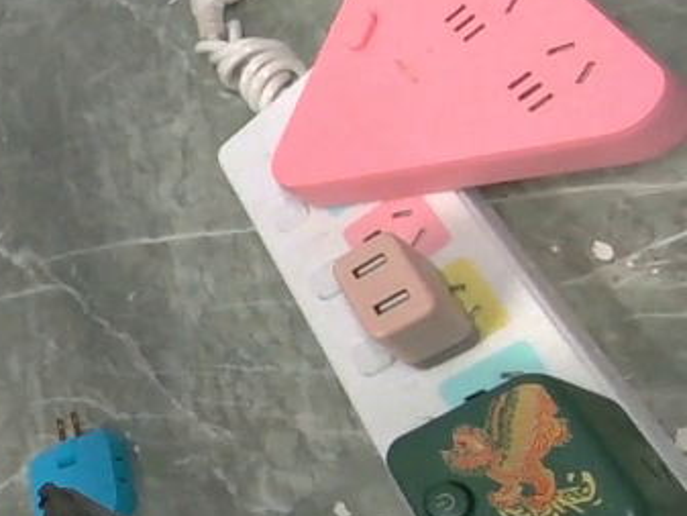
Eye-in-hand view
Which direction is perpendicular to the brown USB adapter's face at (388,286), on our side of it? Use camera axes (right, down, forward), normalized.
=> (-0.42, -0.34, -0.84)
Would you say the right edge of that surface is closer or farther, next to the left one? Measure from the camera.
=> Closer
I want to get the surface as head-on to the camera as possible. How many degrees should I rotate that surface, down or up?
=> Turn it 20 deg down
